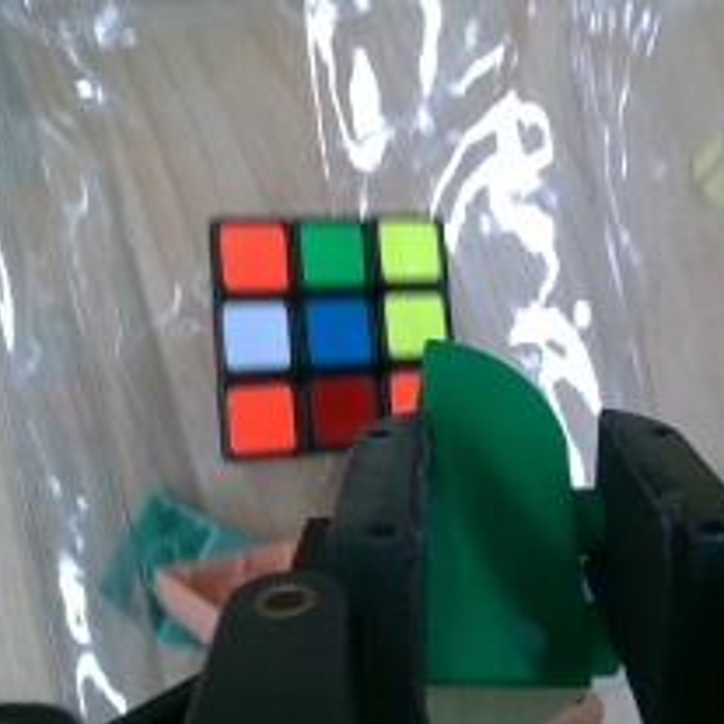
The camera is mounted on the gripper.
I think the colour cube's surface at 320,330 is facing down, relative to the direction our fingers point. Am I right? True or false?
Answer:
False.
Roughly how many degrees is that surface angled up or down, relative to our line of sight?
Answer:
9 degrees up.
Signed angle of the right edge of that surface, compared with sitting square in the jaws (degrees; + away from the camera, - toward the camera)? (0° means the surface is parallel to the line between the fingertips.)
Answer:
14
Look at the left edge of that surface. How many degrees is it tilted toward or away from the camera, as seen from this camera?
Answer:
5 degrees toward the camera.
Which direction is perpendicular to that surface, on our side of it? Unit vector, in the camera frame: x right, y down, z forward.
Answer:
x=0.14, y=-0.12, z=-0.98
